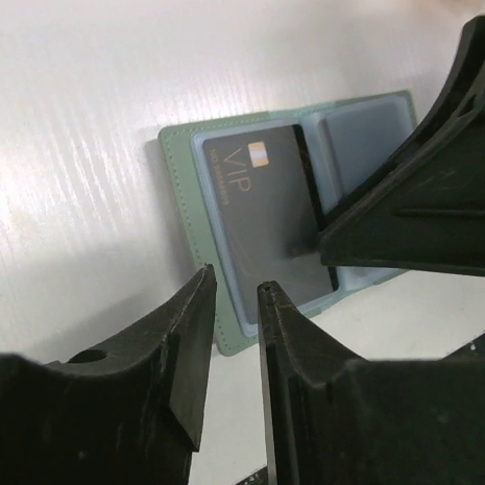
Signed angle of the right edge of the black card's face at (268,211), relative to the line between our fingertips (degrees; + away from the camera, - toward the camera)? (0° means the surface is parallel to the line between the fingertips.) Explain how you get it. Normal (right, down, forward): x=0.36, y=-0.04, z=-0.93
Line between the fingertips: x=1.00, y=0.00, z=-0.03
Result: 22
